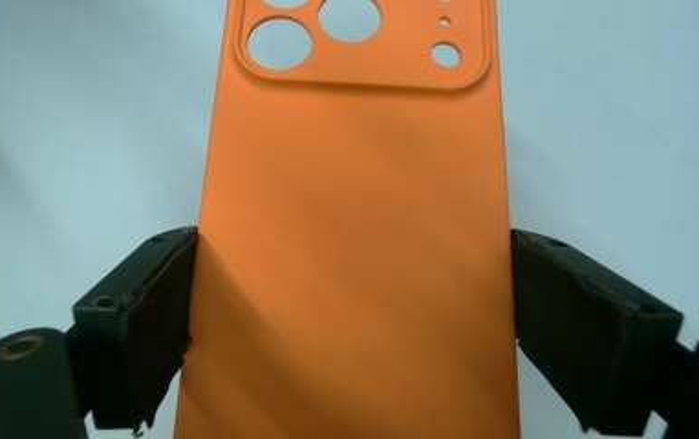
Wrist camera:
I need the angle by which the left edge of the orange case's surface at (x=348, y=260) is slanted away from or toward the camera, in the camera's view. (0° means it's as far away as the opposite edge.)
4° toward

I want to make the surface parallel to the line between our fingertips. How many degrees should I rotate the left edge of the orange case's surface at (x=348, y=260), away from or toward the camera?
turn it 2° toward the camera

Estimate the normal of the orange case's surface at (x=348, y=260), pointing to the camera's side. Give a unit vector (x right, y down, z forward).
x=0.07, y=-0.17, z=-0.98

